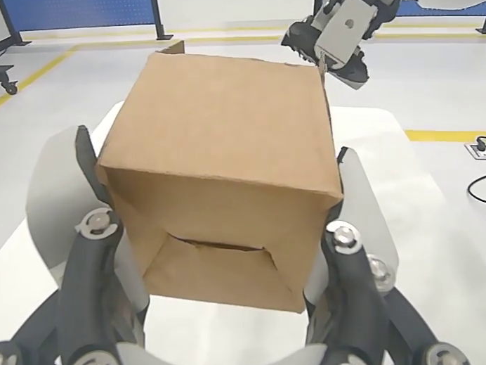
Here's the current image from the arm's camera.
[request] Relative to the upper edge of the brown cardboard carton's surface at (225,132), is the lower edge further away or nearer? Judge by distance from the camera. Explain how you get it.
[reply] Normal (right, down, forward): x=0.11, y=-0.68, z=-0.73
Result: nearer
